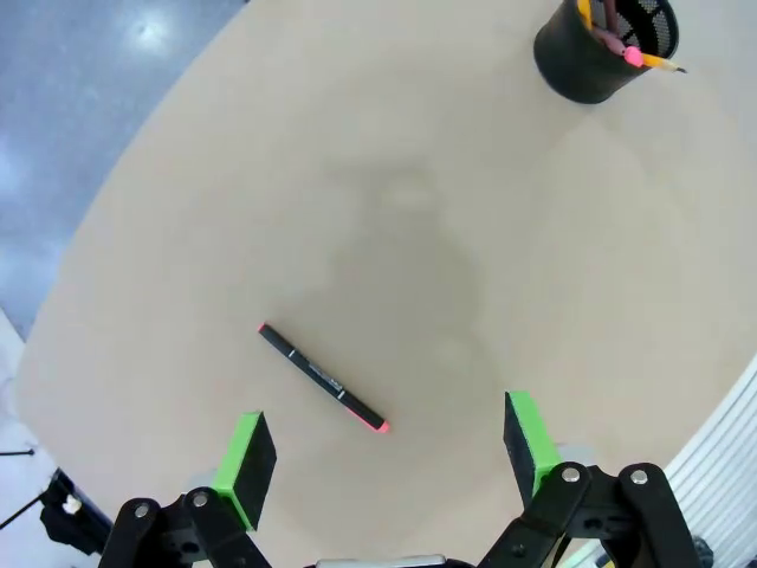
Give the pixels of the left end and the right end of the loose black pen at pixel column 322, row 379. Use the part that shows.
column 260, row 326 and column 386, row 430
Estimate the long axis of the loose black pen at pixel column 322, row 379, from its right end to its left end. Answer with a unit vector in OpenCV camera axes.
[-0.76, -0.65, -0.03]
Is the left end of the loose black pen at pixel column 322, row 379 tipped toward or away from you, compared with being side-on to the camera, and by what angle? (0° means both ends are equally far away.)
toward by 4°
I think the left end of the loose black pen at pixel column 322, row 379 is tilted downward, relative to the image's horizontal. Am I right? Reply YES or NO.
NO
